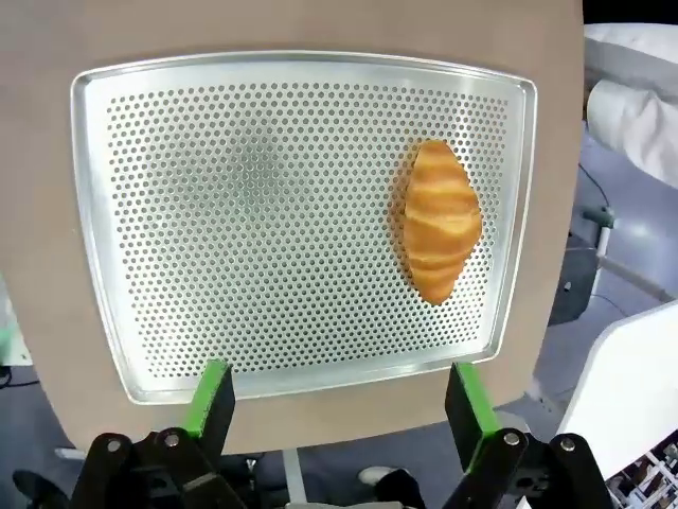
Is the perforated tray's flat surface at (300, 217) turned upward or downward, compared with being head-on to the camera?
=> Down.
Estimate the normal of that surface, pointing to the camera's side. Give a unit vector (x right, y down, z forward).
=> (0.23, 0.33, -0.92)
